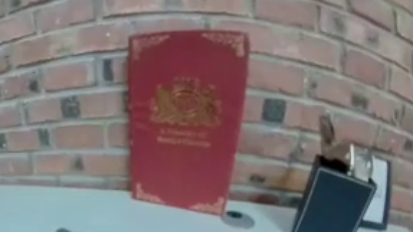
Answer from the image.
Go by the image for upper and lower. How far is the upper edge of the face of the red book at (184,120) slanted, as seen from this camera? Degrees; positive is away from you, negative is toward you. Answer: -5
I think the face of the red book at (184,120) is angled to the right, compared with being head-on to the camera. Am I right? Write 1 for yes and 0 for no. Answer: 0
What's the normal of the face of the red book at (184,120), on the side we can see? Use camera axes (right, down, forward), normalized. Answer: x=-0.10, y=0.07, z=-0.99
